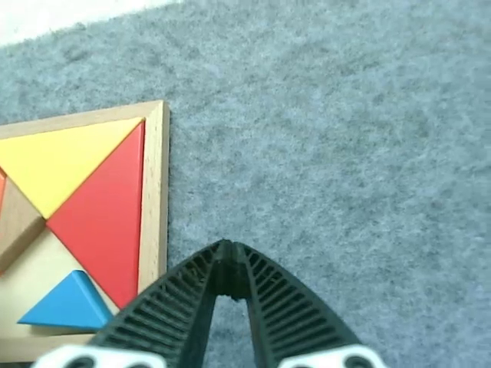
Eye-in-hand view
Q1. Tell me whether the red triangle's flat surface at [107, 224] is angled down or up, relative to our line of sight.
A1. Up

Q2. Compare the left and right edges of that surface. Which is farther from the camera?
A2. Left

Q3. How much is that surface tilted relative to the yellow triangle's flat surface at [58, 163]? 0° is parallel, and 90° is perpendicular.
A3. 1°

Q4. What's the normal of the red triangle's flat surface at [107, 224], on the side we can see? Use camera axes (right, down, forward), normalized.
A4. x=-0.20, y=-0.30, z=-0.93

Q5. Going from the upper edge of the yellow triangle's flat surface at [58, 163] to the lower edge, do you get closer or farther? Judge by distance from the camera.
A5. Closer

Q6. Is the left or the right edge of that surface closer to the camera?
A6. Right

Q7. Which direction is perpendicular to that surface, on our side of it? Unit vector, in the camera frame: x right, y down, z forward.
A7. x=-0.20, y=-0.31, z=-0.93

